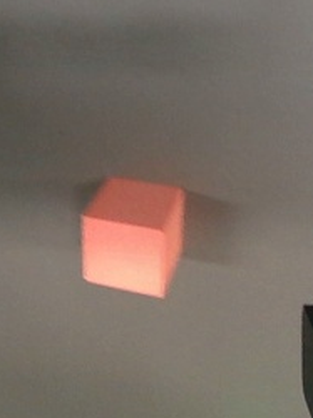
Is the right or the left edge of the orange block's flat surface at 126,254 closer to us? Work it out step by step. Normal (right, down, forward): x=-0.28, y=0.52, z=-0.80
Result: The right edge.
